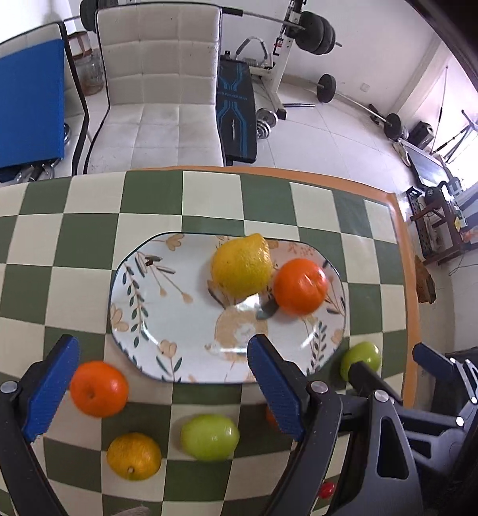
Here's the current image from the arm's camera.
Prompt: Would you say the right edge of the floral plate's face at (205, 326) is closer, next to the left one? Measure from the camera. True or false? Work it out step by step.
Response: Normal (right, down, forward): (0.27, -0.31, -0.91)
Result: false

